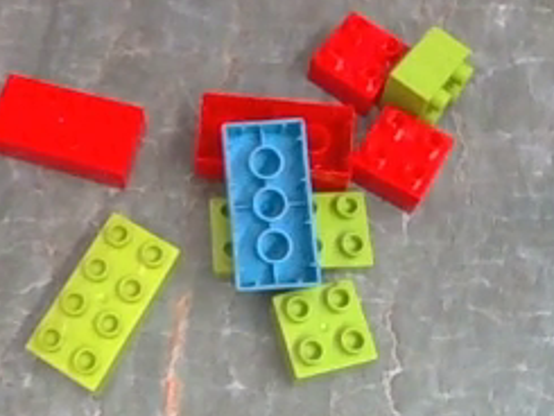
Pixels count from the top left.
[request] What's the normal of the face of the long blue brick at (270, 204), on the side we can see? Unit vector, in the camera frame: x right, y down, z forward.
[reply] x=0.07, y=-0.13, z=-0.99
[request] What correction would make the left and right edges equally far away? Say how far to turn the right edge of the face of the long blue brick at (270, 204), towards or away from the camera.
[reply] Turn it towards the camera by 4°
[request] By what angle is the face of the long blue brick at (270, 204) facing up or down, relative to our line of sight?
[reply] Up by 8°
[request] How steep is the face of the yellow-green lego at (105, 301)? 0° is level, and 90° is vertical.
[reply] 1°
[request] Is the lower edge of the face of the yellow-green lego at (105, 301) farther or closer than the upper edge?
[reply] Closer
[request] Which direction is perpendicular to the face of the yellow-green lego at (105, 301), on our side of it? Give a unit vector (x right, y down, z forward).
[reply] x=0.09, y=-0.31, z=-0.95
